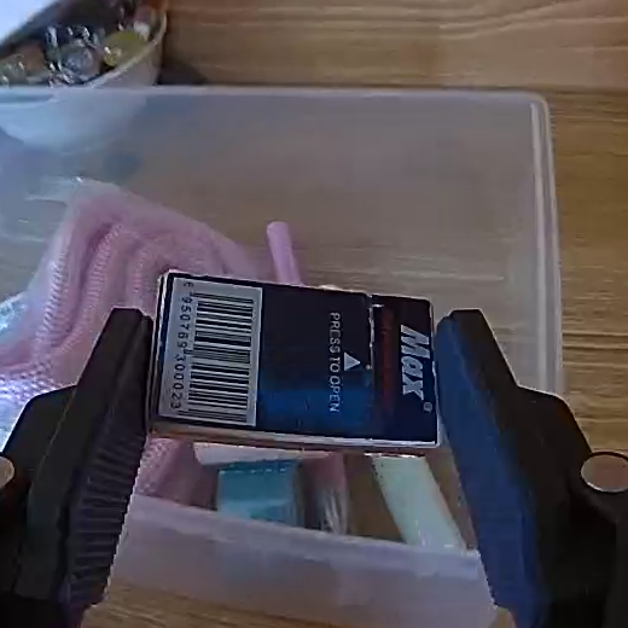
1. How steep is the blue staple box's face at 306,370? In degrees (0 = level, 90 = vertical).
22°
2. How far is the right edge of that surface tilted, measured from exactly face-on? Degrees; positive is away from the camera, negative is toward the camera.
4
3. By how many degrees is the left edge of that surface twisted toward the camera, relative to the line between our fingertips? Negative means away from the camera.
3
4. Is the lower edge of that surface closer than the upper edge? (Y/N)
Y
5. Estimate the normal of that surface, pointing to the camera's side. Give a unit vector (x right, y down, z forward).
(0.08, -0.36, -0.93)
